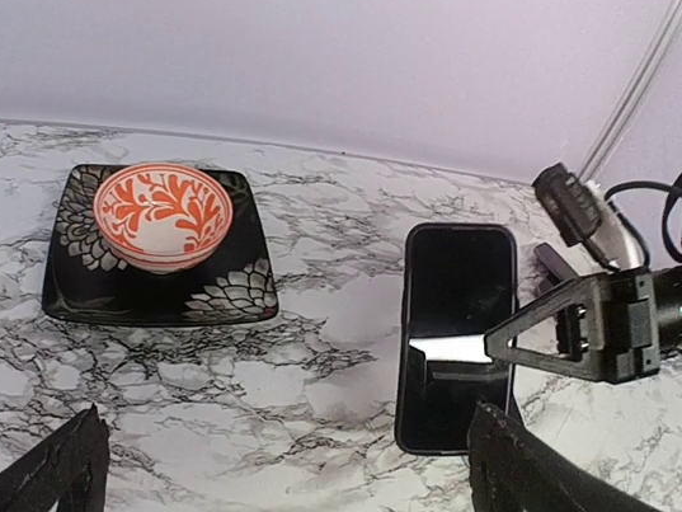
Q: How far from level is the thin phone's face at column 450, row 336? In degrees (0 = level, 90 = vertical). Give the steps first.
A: Normal (right, down, forward): (0.00, -0.12, -0.99)
Up: (0.33, -0.67, -0.66)
Result: 43 degrees.
